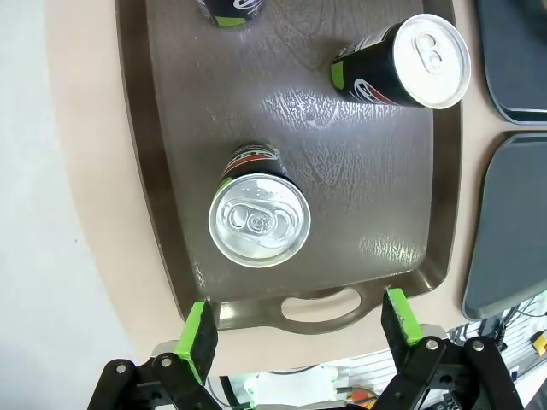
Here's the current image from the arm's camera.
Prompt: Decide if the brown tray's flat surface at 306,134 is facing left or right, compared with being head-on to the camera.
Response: Right

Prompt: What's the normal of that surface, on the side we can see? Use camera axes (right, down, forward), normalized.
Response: x=0.08, y=0.34, z=-0.94

